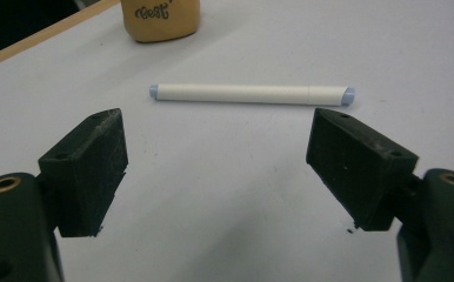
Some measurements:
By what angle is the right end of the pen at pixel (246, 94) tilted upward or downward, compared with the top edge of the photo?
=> 1 deg downward
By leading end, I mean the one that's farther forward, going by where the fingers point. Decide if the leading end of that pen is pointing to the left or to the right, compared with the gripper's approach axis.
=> to the left
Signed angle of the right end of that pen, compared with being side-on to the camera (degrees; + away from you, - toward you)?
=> -8
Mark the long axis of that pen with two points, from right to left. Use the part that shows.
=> (354, 97) and (150, 92)
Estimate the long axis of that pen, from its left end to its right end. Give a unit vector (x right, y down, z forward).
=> (0.98, 0.07, -0.19)
